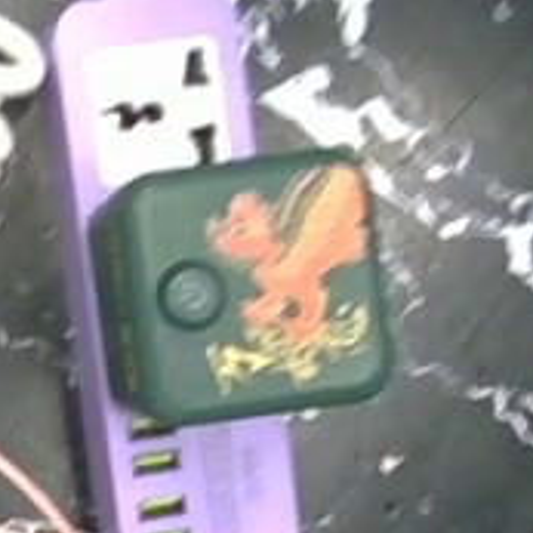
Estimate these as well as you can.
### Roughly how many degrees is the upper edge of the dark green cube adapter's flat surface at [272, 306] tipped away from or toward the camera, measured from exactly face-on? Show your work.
Normal (right, down, forward): [0.25, -0.06, -0.97]
Result: 2 deg away

